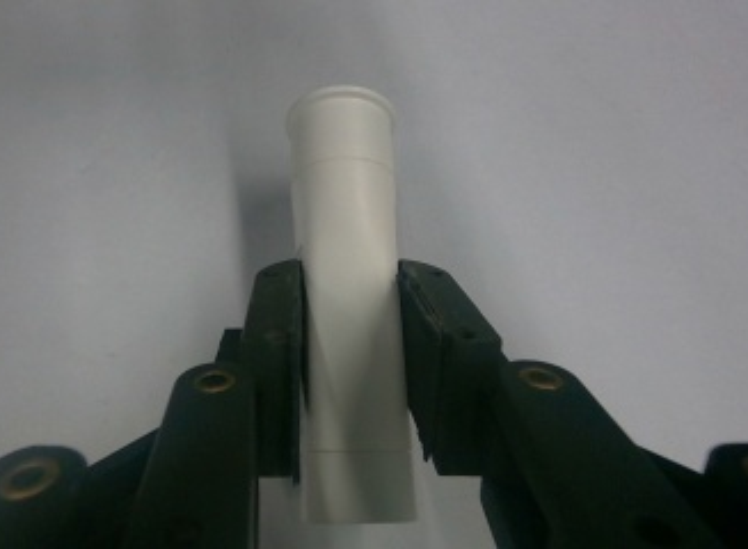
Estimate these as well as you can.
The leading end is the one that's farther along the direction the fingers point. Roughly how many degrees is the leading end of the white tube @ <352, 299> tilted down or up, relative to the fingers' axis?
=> Up by 52 deg.
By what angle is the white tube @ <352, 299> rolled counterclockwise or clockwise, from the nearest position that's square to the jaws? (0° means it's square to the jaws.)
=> Counterclockwise by 2 deg.
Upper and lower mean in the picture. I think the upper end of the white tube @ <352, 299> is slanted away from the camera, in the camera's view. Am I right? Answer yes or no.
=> Yes.
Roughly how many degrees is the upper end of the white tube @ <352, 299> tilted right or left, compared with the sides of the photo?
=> Left by 4 deg.
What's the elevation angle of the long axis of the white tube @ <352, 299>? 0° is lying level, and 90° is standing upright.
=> 4 deg.
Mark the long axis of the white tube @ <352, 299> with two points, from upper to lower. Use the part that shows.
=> <338, 87> and <366, 520>
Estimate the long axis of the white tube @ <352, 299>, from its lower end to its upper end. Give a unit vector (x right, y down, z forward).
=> (-0.07, -0.94, 0.34)
